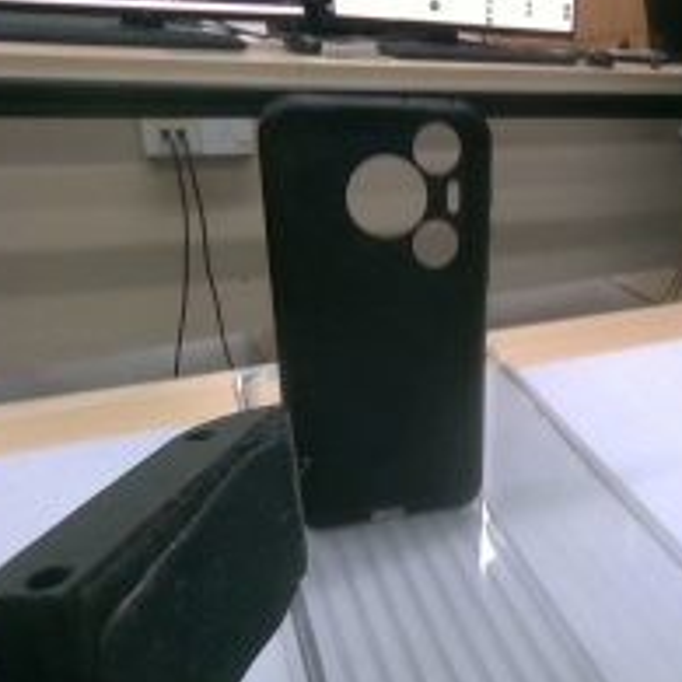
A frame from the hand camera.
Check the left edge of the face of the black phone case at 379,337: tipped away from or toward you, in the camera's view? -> toward me
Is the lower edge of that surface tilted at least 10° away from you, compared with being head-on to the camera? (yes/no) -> yes
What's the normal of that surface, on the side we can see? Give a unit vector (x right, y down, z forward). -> [0.09, 0.36, -0.93]
